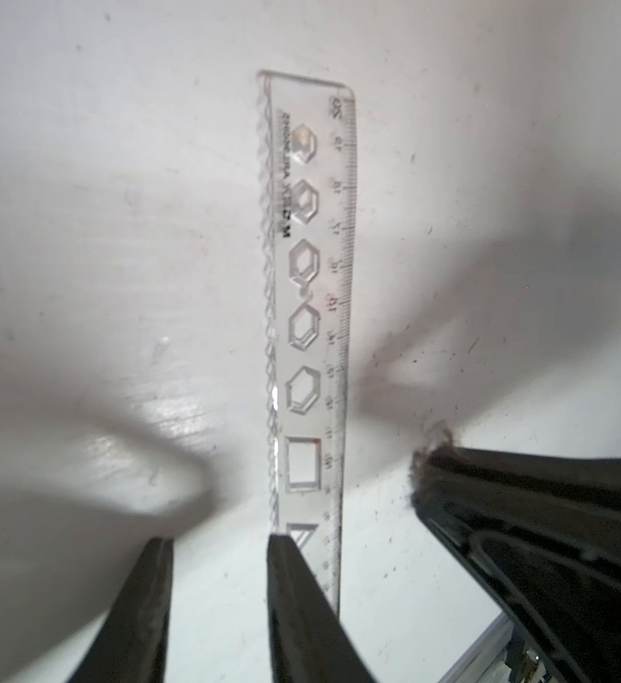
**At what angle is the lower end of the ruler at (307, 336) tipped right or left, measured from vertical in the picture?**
0°.

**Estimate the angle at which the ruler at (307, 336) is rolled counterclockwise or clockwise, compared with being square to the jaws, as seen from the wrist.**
Counterclockwise by 4°.

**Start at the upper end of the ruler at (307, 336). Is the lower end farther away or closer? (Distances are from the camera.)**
Farther away.

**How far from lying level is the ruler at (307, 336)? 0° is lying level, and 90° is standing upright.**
0°.

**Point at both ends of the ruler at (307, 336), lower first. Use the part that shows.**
(306, 608) and (307, 65)

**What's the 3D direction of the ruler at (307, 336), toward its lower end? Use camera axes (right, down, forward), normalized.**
(-0.01, 0.94, 0.34)

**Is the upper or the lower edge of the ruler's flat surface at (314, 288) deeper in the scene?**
Lower.

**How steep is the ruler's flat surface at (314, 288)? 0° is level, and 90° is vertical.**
2°.

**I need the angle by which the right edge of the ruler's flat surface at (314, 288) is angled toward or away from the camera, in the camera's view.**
Away by 46°.

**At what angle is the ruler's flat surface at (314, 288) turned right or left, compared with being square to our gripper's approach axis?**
Right by 32°.

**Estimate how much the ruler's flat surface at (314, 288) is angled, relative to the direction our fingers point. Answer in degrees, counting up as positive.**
10

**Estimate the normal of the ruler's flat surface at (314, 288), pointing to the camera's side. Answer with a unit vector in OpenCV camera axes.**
(0.70, 0.25, -0.67)

